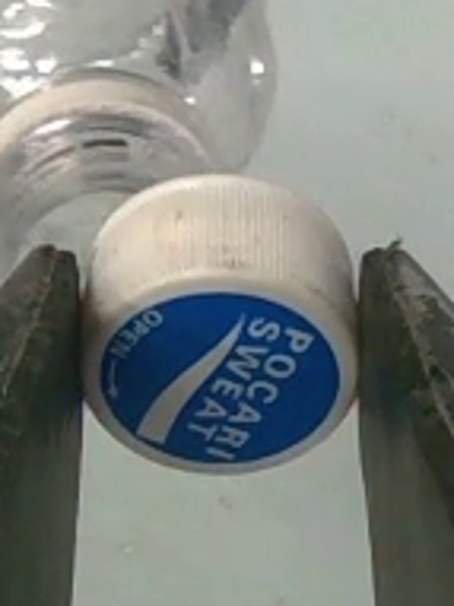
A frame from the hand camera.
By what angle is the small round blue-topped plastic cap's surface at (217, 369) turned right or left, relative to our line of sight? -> Left by 1 degree.
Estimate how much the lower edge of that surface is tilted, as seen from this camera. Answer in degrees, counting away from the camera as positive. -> 36
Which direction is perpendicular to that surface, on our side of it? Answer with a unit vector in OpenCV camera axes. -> [-0.01, 0.55, -0.83]
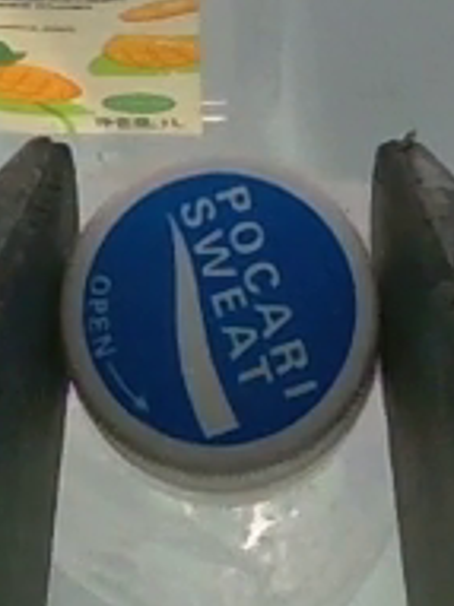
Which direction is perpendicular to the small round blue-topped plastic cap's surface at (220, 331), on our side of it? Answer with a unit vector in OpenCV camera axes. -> [0.02, -0.36, -0.93]
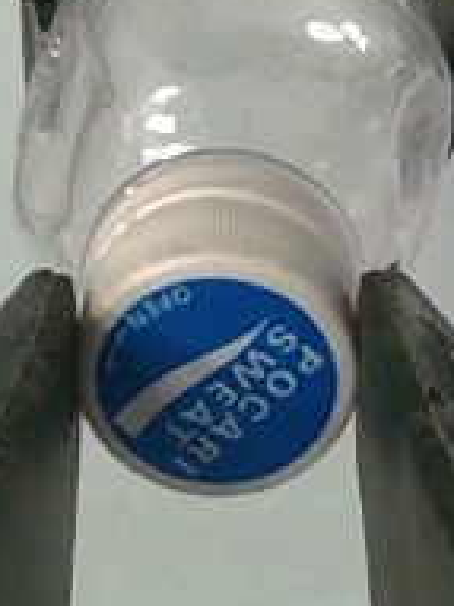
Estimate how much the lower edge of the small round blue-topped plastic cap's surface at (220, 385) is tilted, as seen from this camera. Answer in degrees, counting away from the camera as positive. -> 26
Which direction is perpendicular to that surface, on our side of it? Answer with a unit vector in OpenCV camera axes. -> [0.00, 0.38, -0.92]
